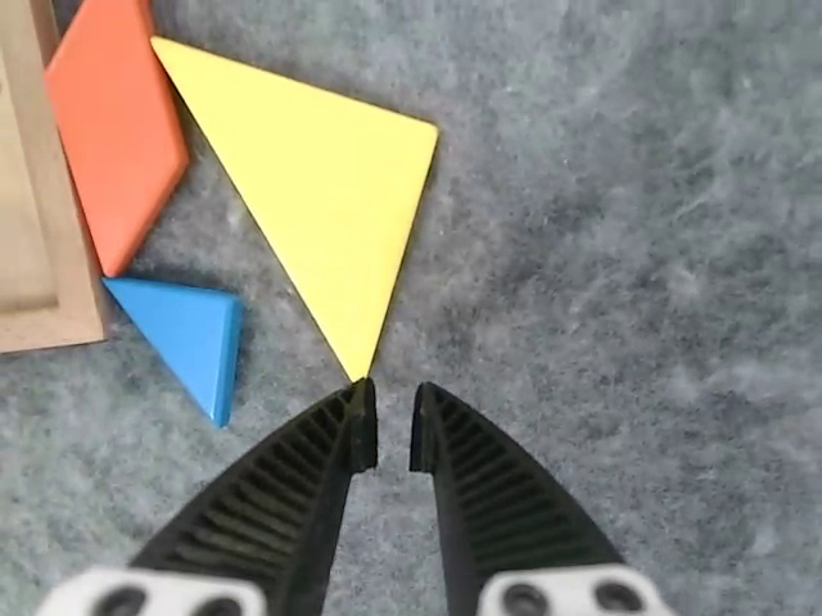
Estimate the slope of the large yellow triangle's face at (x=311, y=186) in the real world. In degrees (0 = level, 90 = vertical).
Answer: 2°
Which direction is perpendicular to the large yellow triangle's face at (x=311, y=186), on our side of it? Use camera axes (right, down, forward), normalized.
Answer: [-0.03, 0.20, -0.98]
